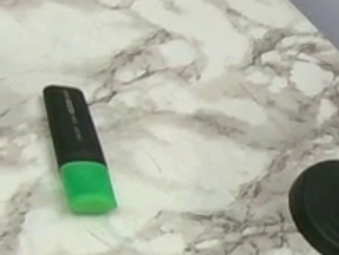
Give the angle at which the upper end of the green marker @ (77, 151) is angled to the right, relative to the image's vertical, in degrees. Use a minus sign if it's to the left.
-15
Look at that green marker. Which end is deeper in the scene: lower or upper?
upper
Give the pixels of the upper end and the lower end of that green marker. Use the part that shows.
(59, 85) and (95, 214)
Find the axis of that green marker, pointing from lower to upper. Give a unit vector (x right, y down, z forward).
[-0.20, -0.73, 0.66]
